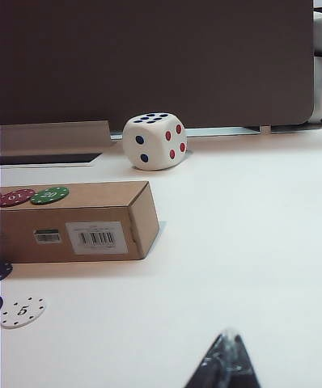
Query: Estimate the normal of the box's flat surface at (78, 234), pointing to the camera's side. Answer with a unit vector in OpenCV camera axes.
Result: [-0.29, 0.41, -0.86]
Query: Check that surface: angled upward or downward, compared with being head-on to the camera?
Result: Downward.
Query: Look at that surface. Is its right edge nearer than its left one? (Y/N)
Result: Y
